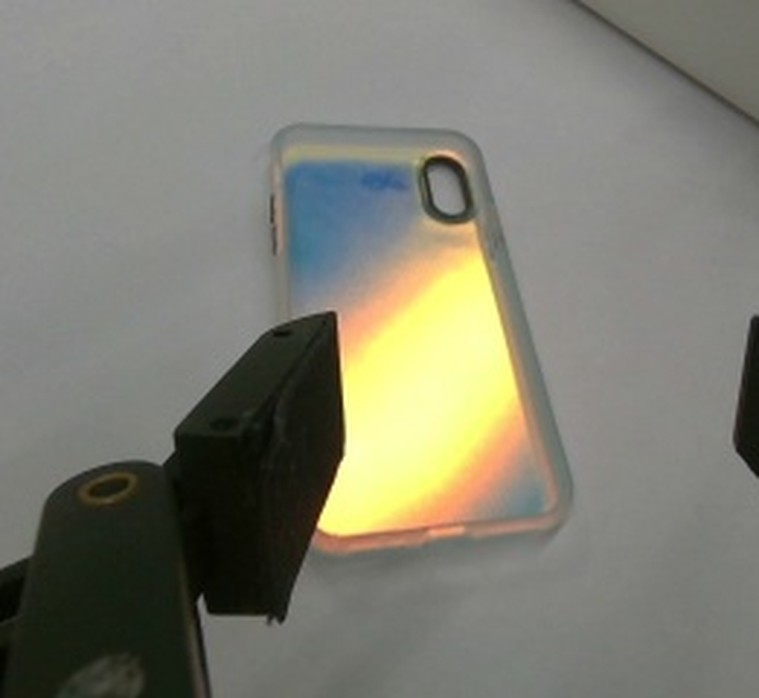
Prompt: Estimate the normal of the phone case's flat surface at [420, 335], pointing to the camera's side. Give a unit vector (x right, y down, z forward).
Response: [0.11, -0.52, -0.85]

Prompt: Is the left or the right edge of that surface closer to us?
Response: Left.

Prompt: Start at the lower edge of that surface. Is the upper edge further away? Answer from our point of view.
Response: Yes.

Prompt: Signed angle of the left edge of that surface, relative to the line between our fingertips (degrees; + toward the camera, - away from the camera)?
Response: 14

